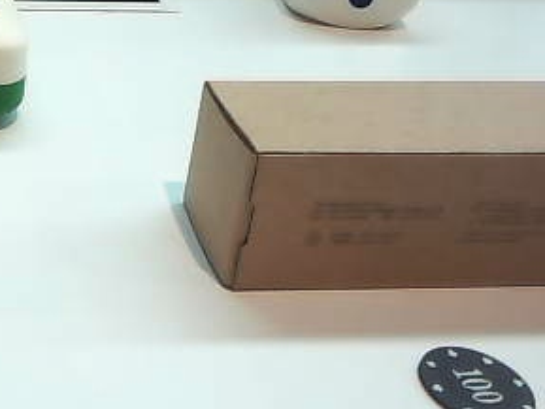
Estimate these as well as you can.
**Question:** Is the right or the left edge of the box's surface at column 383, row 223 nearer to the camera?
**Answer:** the left edge

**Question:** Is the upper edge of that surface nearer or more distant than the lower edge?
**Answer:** nearer

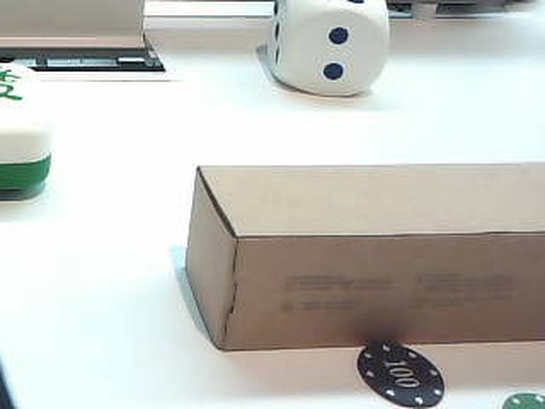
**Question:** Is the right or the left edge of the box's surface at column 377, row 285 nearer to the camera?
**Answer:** the left edge

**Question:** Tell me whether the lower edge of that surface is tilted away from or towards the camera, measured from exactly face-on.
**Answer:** away from the camera

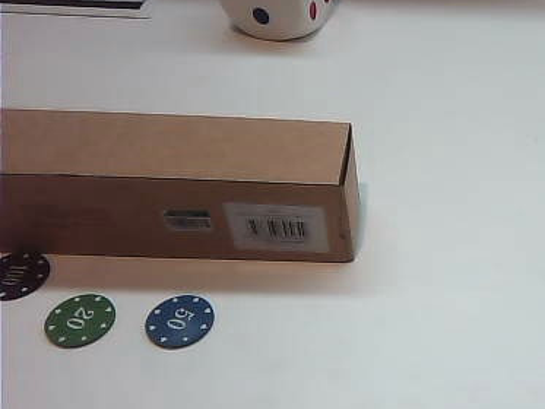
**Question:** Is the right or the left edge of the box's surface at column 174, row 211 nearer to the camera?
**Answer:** the right edge

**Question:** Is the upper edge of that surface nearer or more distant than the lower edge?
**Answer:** nearer

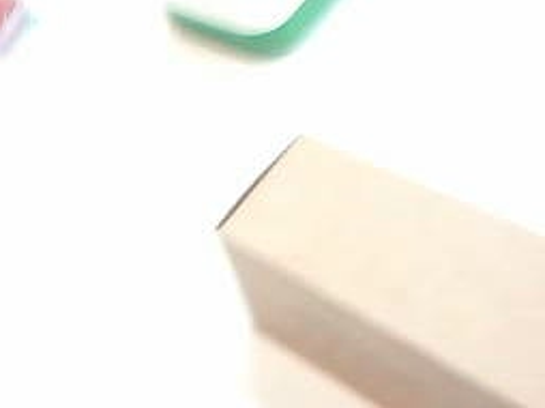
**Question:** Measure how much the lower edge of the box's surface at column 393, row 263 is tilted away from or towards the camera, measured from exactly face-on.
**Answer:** 35° towards the camera

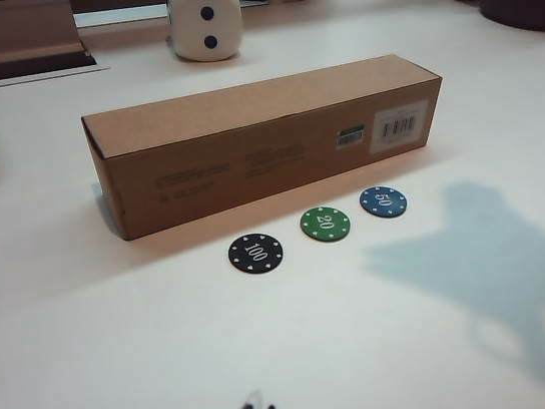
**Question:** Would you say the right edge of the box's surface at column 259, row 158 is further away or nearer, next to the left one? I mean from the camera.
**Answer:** further away

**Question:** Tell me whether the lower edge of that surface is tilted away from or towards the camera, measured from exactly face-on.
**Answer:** away from the camera

